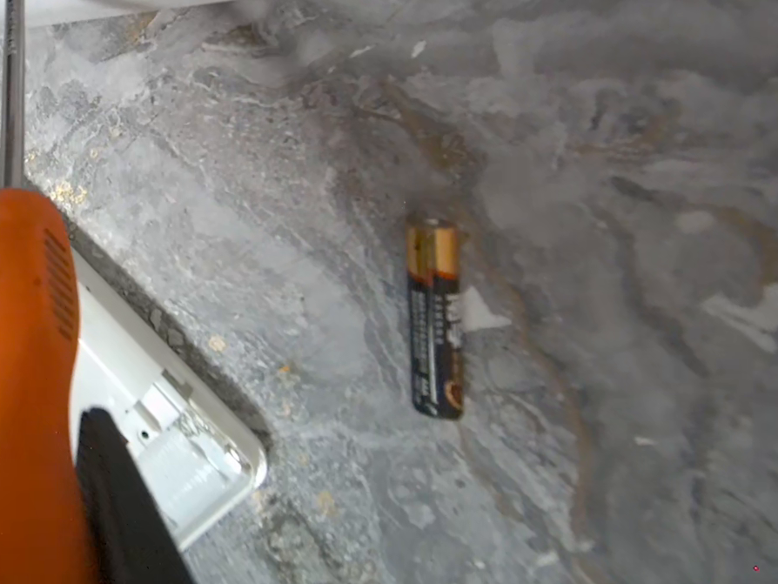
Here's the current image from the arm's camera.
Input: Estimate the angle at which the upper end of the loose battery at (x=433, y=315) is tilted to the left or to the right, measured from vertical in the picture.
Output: Left by 2°
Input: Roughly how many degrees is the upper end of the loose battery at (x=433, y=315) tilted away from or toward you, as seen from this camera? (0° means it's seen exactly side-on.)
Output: Toward by 17°
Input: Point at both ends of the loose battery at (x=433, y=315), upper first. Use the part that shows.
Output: (x=430, y=218) and (x=436, y=418)
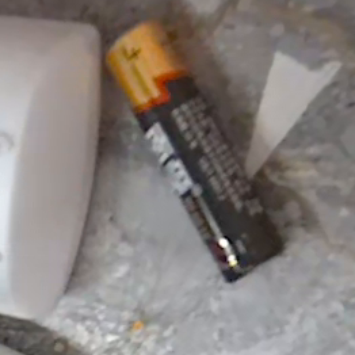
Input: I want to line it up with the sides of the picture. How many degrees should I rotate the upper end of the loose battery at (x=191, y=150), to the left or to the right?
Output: Turn it right by 29°
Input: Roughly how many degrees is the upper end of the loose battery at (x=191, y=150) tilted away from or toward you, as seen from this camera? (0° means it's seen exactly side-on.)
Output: Away by 9°
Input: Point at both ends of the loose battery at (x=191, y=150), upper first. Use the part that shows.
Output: (x=124, y=30) and (x=257, y=268)
